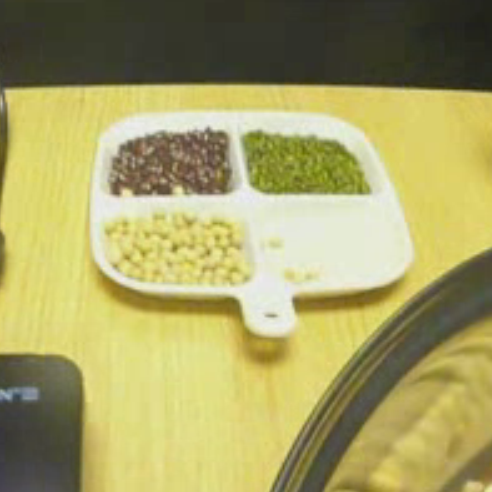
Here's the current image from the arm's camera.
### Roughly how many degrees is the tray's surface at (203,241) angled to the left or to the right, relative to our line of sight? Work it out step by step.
Normal (right, down, forward): x=0.06, y=-0.73, z=-0.68
Result: Right by 2°.

